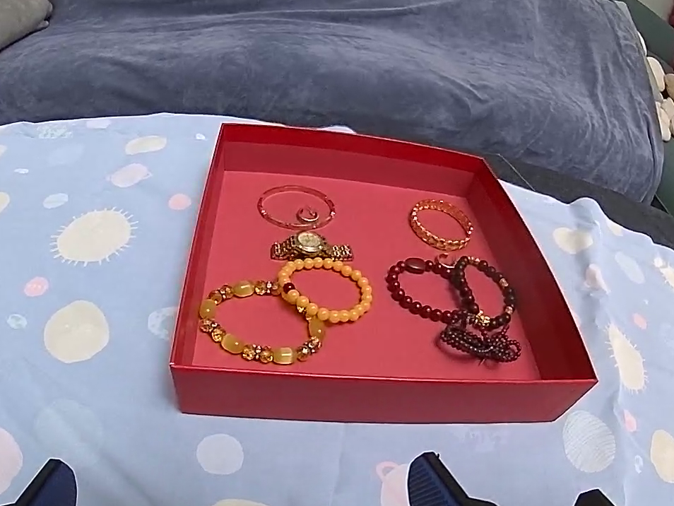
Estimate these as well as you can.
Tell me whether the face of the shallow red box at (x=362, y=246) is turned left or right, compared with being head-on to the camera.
right

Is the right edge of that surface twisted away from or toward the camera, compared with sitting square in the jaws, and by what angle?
0 deg

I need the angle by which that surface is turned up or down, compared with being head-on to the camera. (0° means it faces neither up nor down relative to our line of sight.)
49 deg up

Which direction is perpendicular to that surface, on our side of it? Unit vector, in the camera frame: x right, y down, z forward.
[0.18, -0.73, -0.66]

